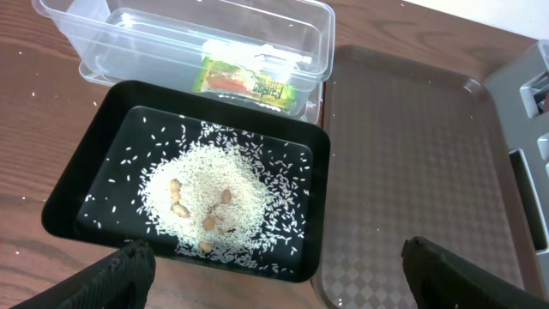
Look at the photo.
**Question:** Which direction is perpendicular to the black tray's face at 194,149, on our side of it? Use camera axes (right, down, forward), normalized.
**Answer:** (0.18, -0.42, -0.89)

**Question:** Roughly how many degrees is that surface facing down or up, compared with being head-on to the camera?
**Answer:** up by 26°

